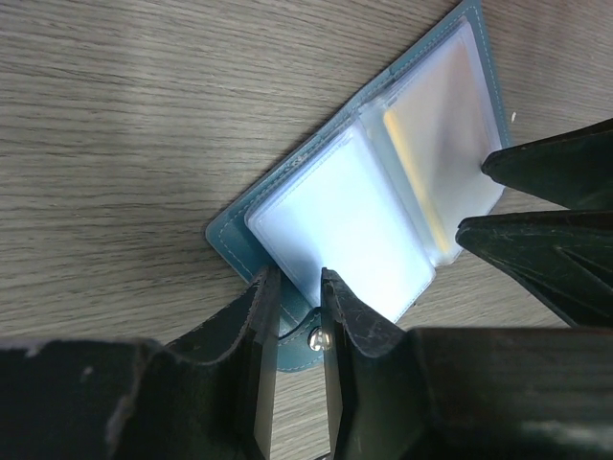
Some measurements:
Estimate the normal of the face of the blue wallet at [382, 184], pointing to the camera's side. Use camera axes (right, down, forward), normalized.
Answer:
(0.50, 0.24, -0.83)
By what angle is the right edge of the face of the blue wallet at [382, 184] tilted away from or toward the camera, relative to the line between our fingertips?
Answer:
30° away
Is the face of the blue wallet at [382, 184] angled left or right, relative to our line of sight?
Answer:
right
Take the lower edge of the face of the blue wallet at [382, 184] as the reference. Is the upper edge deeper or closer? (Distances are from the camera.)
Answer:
closer
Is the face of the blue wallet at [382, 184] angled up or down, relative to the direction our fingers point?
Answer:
up
